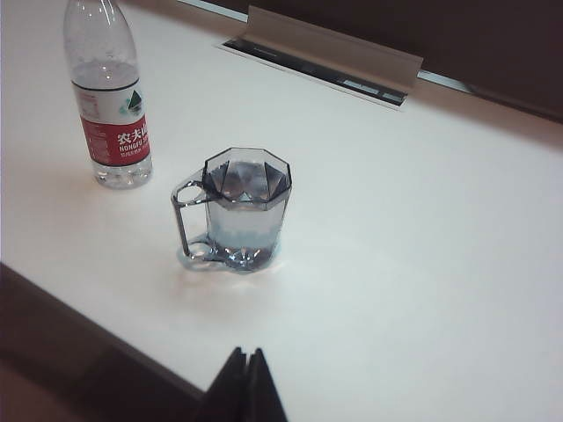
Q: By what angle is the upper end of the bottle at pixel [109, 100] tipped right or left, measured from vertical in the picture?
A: left by 10°
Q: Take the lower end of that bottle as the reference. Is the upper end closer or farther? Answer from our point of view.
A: closer
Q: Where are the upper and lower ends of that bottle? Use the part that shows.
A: [91, 0] and [126, 188]
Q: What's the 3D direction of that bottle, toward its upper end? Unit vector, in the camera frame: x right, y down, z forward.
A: x=0.14, y=-0.69, z=-0.71
